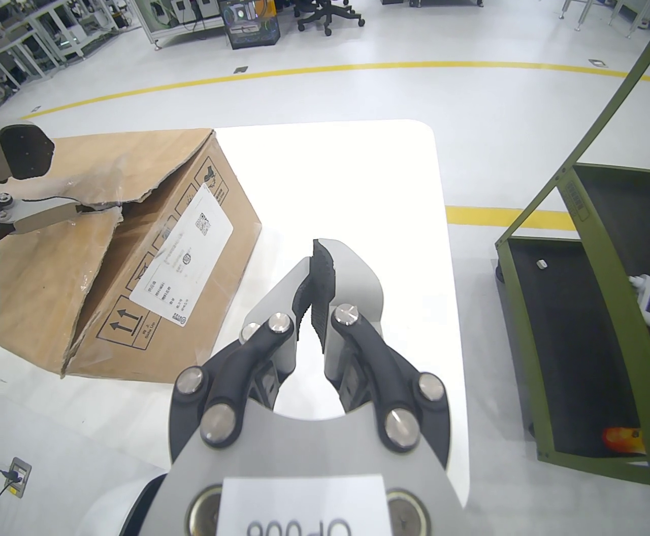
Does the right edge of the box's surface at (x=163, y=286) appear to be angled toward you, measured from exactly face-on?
No

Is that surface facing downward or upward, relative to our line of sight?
Down

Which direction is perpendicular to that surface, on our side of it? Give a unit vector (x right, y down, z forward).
(0.97, 0.15, -0.18)

